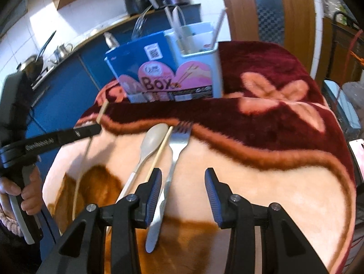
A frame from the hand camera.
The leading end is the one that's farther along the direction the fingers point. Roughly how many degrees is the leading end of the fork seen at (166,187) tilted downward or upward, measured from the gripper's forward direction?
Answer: Upward by 41°
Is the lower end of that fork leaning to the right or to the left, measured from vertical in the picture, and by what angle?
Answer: To the left by 15°
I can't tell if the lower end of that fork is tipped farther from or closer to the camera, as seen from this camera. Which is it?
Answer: Closer to the camera
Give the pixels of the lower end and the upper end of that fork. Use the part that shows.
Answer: (148,252) and (184,120)
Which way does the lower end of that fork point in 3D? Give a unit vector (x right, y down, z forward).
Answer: [-0.22, 0.81, -0.54]
